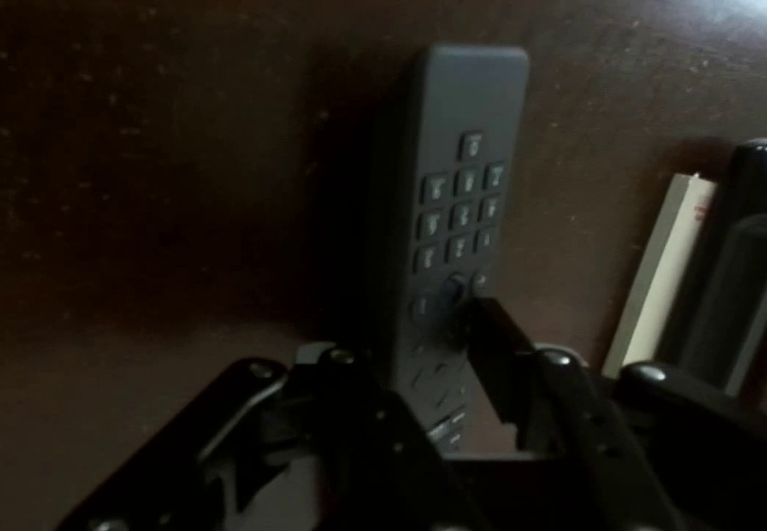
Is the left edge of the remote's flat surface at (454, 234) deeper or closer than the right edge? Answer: closer
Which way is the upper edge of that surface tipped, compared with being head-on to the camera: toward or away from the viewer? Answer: toward
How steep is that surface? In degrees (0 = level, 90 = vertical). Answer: 5 degrees
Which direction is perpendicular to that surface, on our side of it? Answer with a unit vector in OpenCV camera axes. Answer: (0.61, 0.31, -0.73)
